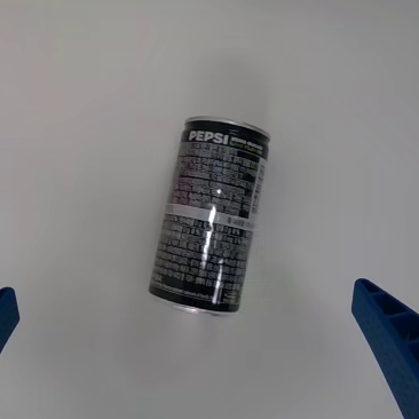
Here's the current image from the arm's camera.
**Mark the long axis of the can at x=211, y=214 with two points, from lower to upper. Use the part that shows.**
x=190, y=310 and x=232, y=120

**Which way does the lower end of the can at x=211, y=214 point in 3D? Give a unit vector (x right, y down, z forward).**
x=-0.21, y=0.97, z=-0.06

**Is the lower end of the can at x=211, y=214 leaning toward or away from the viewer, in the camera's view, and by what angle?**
3 deg toward the viewer.

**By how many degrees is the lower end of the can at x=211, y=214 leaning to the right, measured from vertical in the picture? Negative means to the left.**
-12

